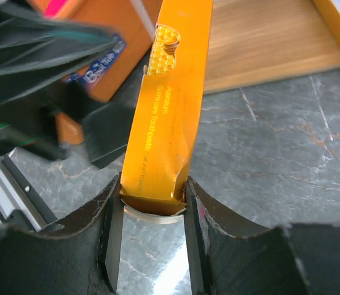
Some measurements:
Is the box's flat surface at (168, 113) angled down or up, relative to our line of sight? up
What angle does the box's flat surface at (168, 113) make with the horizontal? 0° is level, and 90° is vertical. 23°
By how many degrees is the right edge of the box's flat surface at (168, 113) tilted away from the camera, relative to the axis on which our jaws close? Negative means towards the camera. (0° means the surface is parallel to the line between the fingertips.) -1
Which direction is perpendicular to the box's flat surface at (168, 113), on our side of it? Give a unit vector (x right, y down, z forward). x=0.03, y=-0.42, z=-0.91
